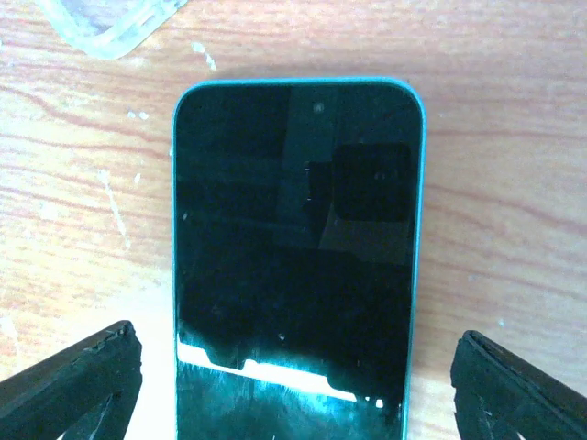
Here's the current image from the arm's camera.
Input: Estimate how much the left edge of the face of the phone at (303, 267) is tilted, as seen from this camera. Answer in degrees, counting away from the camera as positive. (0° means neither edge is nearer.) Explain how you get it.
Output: Normal (right, down, forward): (-0.16, 0.10, -0.98)
Result: 8
